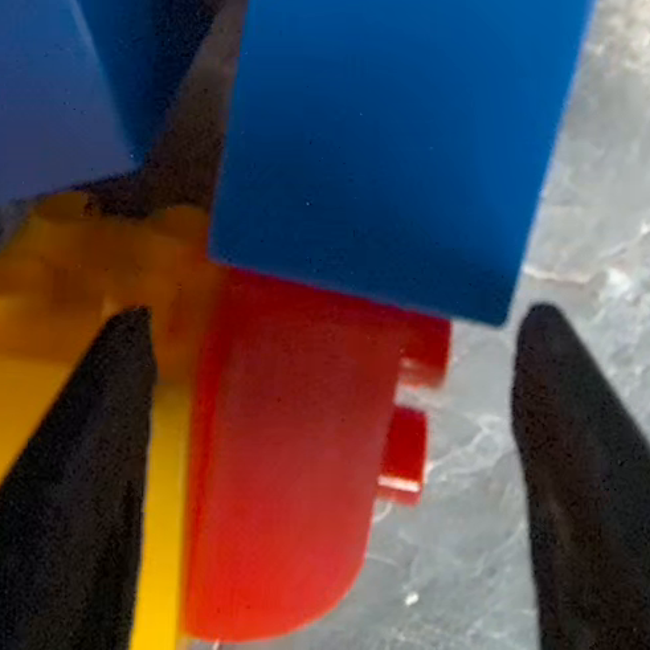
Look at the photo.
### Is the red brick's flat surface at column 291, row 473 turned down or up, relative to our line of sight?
down

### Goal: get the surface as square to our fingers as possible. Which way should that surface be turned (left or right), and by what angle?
turn it 5 degrees right

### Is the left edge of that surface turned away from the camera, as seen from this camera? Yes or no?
yes

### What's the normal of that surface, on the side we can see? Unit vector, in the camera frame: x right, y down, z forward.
[-0.09, 0.59, -0.80]

